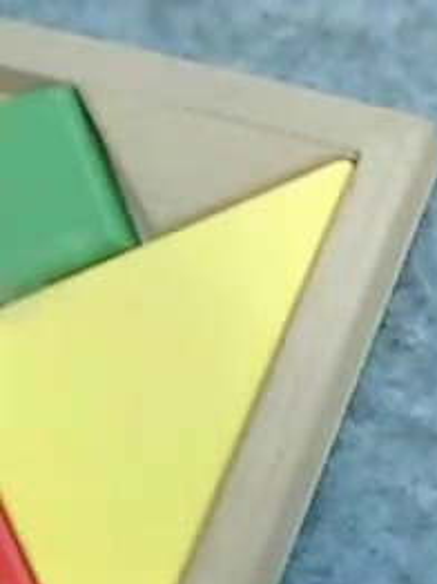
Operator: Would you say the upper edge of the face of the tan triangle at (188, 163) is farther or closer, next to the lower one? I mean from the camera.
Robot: Farther
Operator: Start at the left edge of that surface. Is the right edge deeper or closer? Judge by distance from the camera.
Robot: Closer
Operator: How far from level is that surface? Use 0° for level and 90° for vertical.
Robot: 2 degrees
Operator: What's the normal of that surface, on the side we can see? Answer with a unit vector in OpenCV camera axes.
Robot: (-0.36, -0.47, -0.81)
